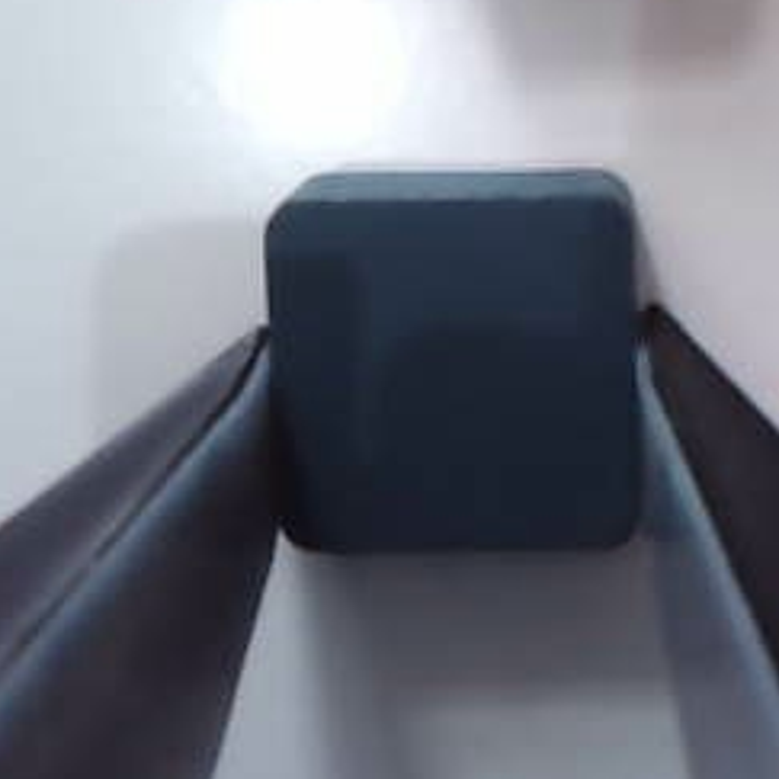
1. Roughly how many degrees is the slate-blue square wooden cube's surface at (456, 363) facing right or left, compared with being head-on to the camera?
left by 7°
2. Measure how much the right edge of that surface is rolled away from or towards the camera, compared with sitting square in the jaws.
towards the camera by 5°
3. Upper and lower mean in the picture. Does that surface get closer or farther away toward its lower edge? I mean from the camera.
farther away
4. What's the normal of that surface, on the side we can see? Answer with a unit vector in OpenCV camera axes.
(-0.15, 0.32, -0.93)
